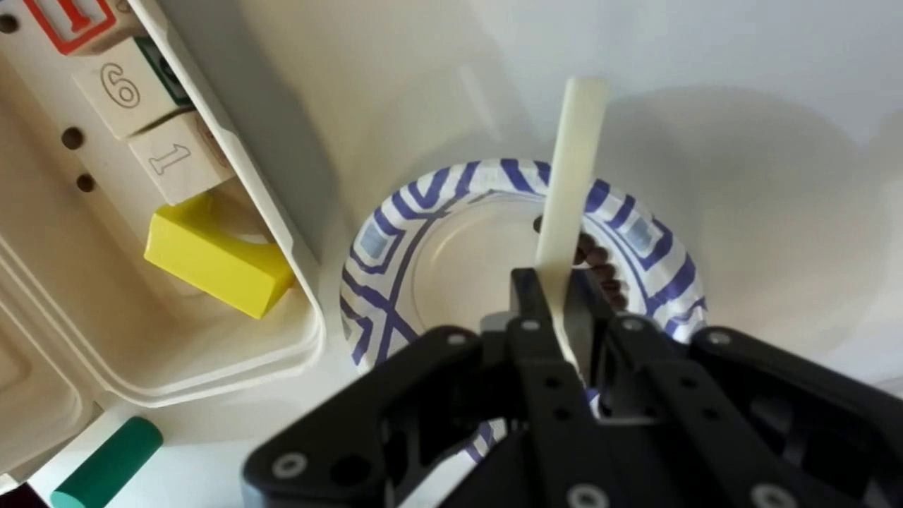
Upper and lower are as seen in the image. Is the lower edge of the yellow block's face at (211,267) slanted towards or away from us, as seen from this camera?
Away
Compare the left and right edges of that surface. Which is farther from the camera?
Left
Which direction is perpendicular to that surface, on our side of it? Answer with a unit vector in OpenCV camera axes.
[-0.15, 0.40, -0.90]
